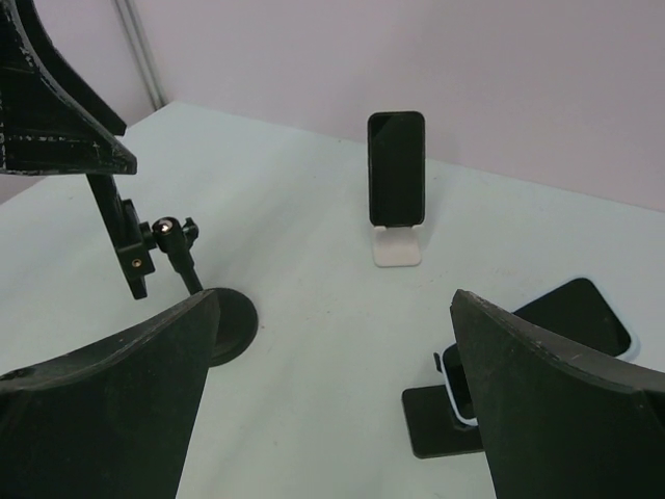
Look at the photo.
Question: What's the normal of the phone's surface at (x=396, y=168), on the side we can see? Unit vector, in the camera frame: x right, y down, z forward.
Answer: [-0.10, 0.23, -0.97]

